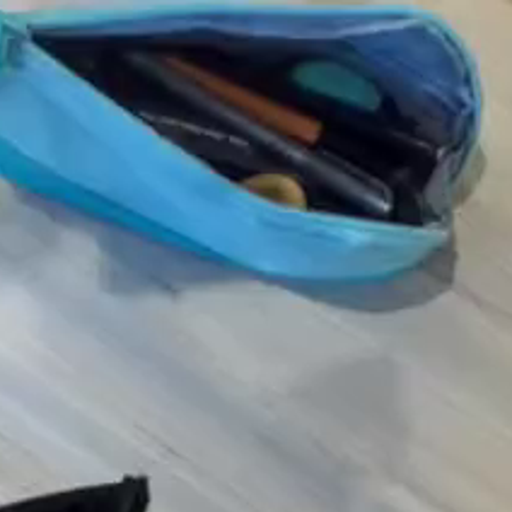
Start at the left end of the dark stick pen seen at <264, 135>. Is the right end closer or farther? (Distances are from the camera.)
closer
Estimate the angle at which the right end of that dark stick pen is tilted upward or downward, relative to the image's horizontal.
downward by 30 degrees
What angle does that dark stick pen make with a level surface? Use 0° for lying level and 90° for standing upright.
5 degrees
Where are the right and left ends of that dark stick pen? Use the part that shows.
<392, 209> and <126, 56>
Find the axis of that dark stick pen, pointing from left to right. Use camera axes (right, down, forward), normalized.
x=0.86, y=0.49, z=-0.16
